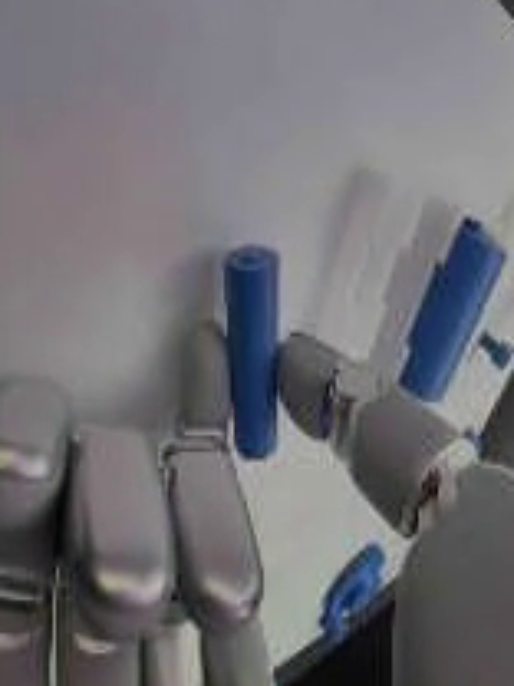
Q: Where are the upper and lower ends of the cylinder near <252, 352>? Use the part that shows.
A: <246, 246> and <259, 457>
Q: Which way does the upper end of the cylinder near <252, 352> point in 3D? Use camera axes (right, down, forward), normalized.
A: [-0.05, -0.83, -0.56]
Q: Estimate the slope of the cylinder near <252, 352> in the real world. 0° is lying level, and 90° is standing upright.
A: 4 deg.
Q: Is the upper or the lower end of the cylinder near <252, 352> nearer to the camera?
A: Upper.
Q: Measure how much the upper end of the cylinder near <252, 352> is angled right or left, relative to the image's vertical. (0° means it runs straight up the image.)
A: 3 deg left.
